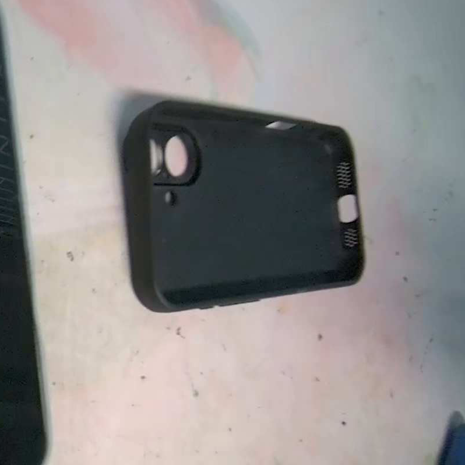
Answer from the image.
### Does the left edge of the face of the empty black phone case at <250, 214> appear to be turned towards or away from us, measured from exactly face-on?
Towards us.

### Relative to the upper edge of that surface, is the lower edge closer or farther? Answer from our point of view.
Closer.

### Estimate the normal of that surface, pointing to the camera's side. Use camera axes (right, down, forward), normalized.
x=0.84, y=-0.21, z=-0.50

